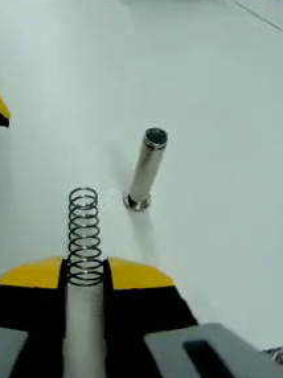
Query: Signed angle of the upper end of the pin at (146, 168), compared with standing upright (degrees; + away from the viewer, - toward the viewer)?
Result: 0
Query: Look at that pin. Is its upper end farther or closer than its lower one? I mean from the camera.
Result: closer
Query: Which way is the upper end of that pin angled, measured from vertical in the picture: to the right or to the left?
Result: right
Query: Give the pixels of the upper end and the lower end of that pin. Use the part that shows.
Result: (158, 127) and (133, 209)
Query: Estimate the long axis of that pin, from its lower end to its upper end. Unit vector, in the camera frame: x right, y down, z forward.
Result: x=0.17, y=-0.54, z=-0.83
